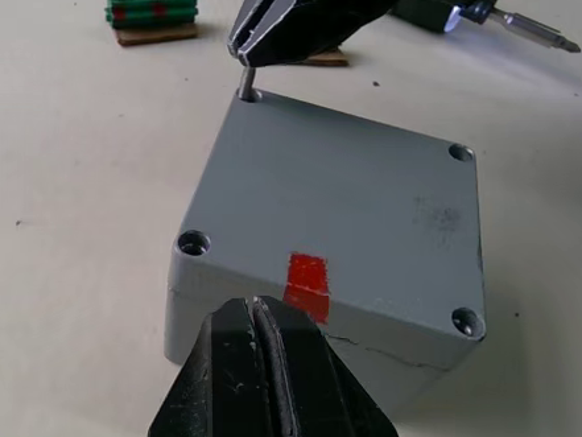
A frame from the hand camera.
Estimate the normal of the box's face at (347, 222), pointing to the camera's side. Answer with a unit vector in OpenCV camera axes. x=0.25, y=-0.64, z=-0.73
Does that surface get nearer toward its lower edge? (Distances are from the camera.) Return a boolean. true
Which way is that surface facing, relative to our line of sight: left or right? right
